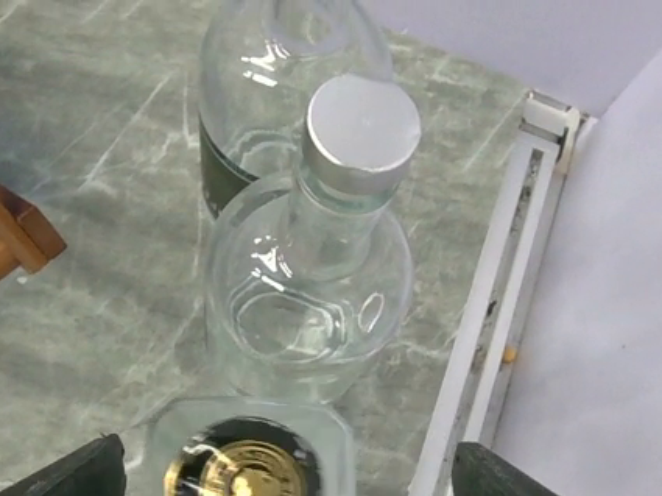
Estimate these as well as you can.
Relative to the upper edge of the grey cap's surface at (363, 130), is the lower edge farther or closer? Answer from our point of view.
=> Closer
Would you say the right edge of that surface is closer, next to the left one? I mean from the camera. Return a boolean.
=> False
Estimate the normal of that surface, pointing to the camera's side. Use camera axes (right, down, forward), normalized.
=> (0.18, -0.36, -0.91)
